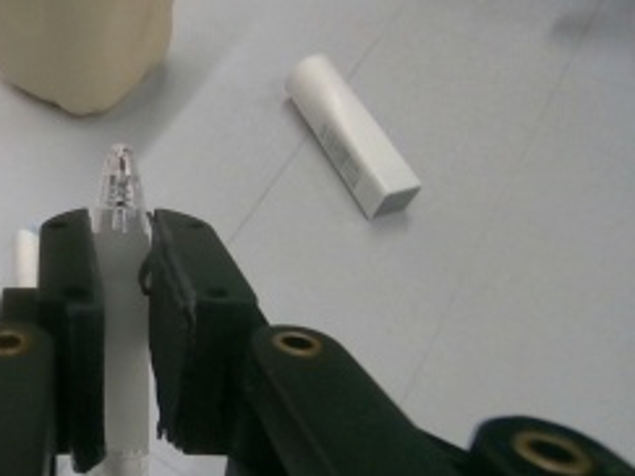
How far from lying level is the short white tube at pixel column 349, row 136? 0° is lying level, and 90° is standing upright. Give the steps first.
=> Ends: lower column 401, row 209; upper column 297, row 63
Axis, upper to lower (right, down, forward): (0.46, 0.79, -0.42)
Up: (0.27, -0.59, -0.76)
Result: 1 degree
